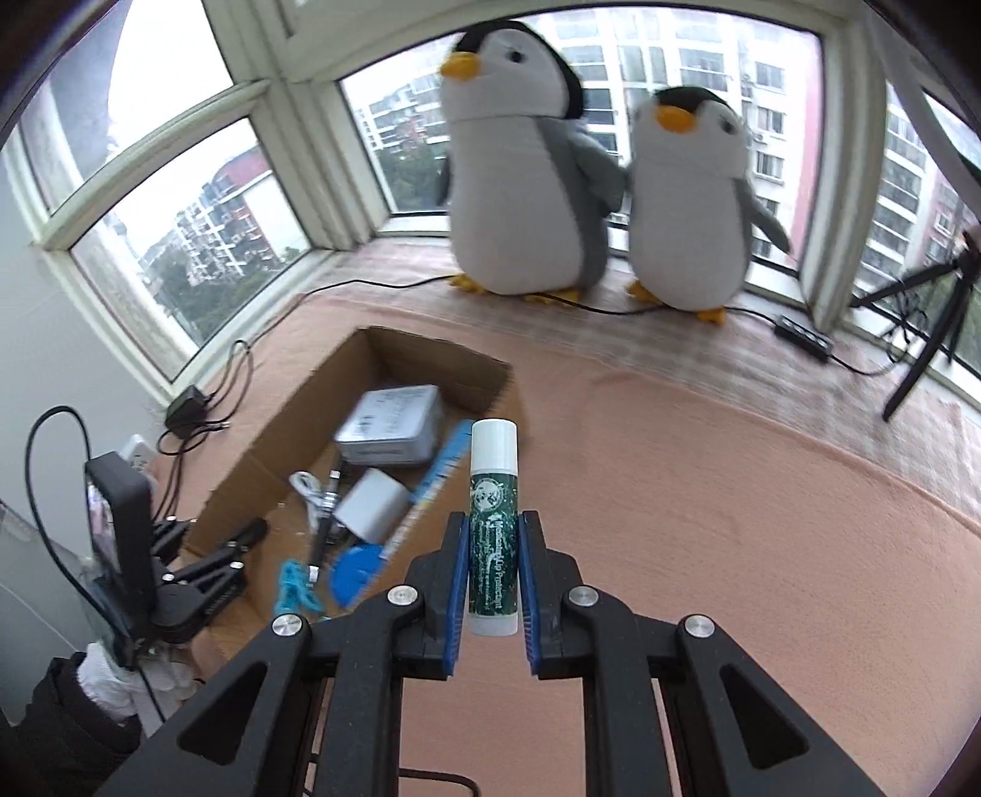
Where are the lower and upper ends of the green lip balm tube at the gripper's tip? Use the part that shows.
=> <490, 636> and <495, 419>
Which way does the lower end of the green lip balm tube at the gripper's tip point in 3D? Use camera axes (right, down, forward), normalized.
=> (-0.03, 0.89, -0.46)
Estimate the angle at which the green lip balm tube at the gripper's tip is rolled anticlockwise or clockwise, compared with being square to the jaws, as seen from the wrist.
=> 2° clockwise.
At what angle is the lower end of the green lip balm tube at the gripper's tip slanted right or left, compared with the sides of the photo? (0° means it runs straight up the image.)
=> 1° left.
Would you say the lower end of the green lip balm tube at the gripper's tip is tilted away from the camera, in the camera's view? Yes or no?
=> No.
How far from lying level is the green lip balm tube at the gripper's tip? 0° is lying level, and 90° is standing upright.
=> 12°.
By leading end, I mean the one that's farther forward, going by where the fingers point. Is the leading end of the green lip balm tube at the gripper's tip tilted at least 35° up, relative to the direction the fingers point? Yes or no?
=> Yes.
